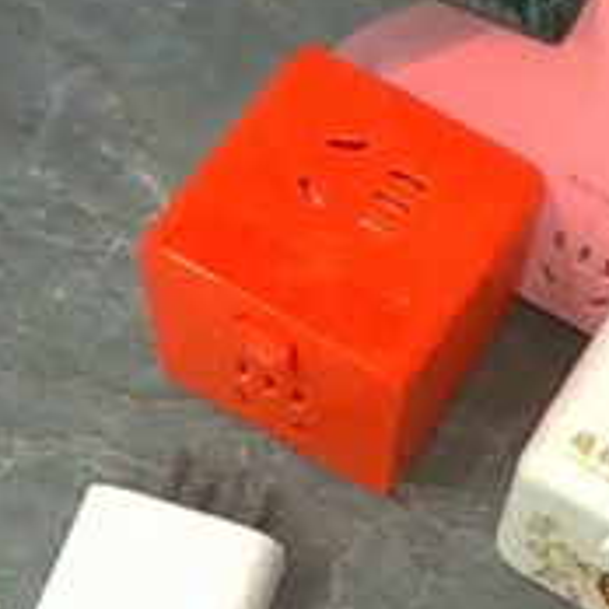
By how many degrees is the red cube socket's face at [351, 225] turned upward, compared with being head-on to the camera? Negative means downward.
29

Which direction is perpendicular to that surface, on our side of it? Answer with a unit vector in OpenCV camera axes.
(-0.05, -0.44, -0.90)

